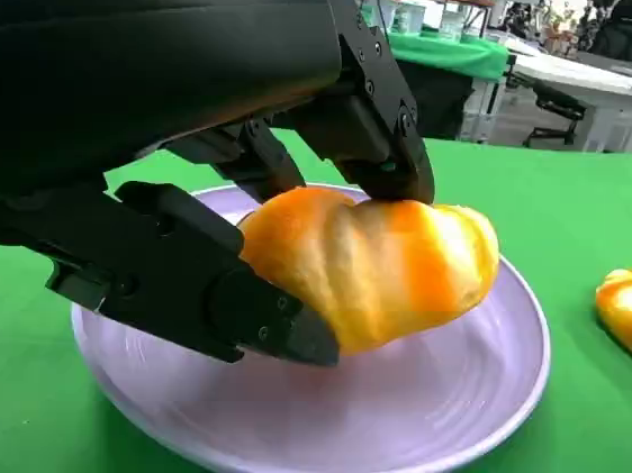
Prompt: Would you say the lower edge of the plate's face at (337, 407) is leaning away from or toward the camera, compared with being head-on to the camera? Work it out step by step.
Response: Normal (right, down, forward): (0.10, -0.87, -0.48)
Result: toward the camera

